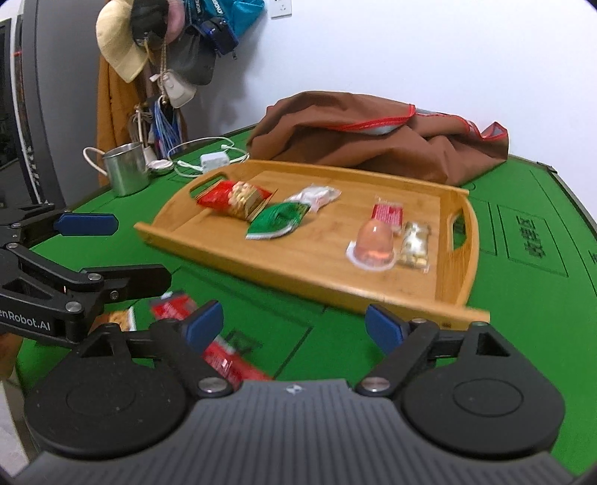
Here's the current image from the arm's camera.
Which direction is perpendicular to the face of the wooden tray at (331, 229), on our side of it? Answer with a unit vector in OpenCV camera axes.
x=-0.06, y=-0.82, z=-0.56
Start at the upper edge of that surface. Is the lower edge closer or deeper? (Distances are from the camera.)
Closer
